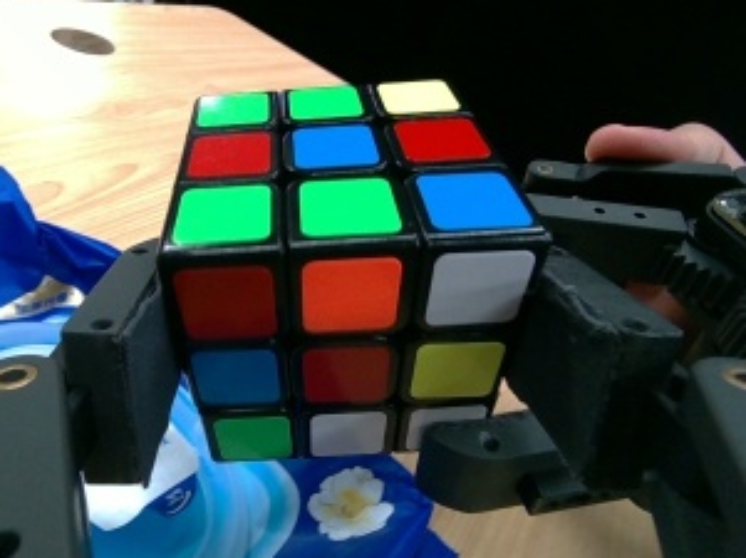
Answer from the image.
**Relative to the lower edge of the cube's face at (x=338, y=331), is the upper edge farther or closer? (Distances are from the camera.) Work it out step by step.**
Normal (right, down, forward): [0.13, 0.61, -0.79]
Result: Closer

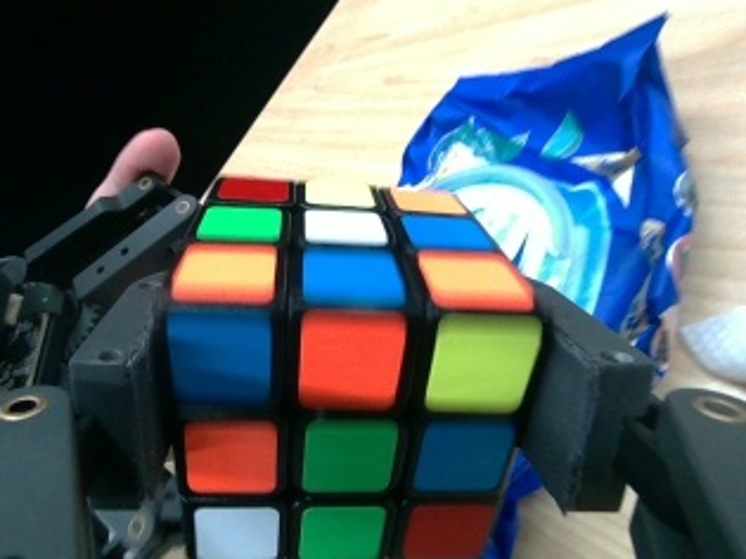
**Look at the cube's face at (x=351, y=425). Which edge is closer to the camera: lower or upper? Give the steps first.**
Normal (right, down, forward): [0.17, 0.39, -0.91]
Result: Upper

